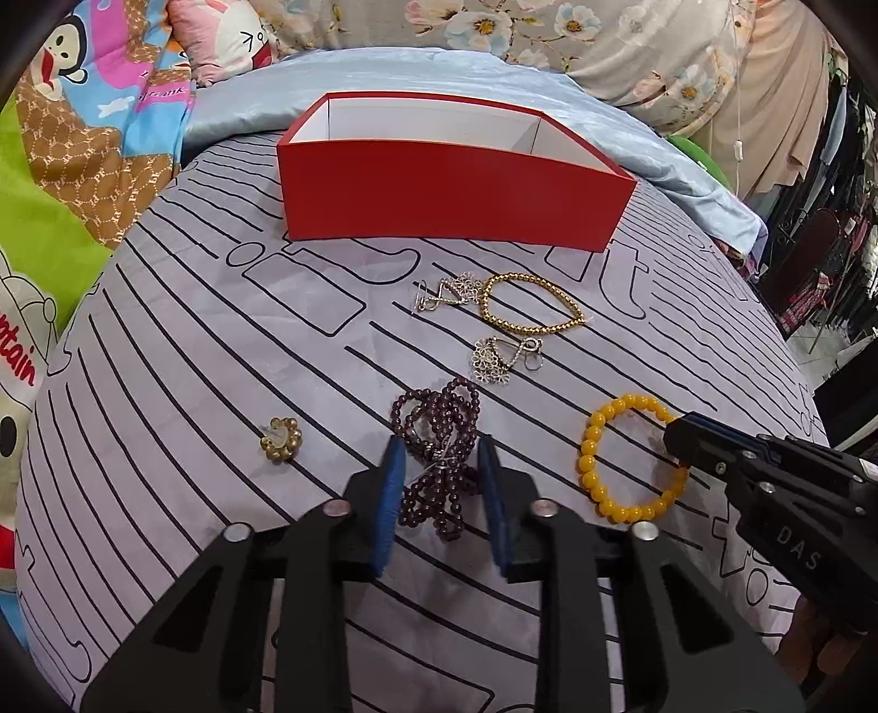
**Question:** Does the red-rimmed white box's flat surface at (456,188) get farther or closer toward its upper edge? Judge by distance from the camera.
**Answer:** Closer

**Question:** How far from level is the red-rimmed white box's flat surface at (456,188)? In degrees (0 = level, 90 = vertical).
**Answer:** 90 degrees

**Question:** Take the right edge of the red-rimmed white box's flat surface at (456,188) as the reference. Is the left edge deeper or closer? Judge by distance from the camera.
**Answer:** Closer

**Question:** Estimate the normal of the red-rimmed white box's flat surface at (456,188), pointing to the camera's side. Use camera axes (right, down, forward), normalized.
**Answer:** (0.12, 0.83, -0.55)

